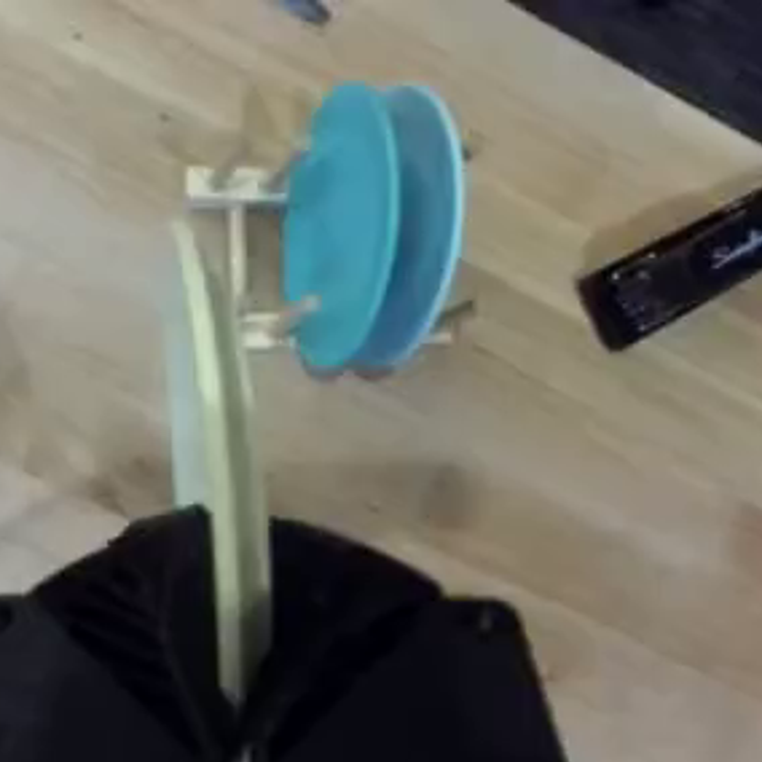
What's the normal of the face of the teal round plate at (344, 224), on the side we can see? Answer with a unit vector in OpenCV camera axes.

x=-0.89, y=-0.04, z=-0.46

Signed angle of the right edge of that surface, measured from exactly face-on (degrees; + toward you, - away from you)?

66

